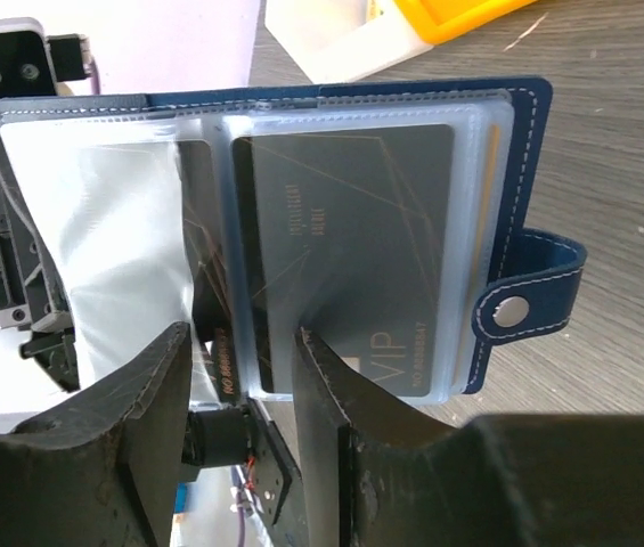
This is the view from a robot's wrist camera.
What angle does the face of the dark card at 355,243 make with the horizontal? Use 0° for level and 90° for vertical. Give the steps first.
Normal (right, down, forward): x=-0.05, y=0.42, z=-0.91
Up: x=-0.88, y=-0.03, z=-0.48
Result: 62°
